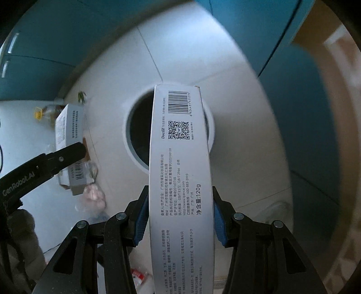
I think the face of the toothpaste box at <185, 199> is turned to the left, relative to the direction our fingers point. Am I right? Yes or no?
No.
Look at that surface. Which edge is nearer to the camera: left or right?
Left.
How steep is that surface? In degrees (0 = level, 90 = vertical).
41 deg.
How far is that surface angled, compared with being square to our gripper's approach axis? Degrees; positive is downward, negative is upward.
-35
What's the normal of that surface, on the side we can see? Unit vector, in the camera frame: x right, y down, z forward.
x=0.17, y=-0.38, z=-0.91
